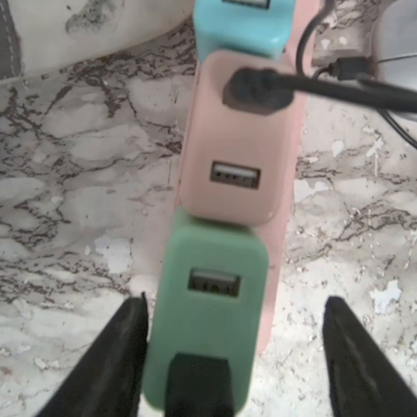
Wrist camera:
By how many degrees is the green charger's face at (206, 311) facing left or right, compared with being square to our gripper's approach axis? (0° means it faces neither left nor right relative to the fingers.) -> 4° right.
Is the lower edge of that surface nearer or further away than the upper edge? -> Further away.
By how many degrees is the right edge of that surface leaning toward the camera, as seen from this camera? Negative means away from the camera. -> 0
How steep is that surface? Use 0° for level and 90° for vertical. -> 5°.
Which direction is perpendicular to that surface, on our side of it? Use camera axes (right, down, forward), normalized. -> [0.00, 0.11, -0.99]
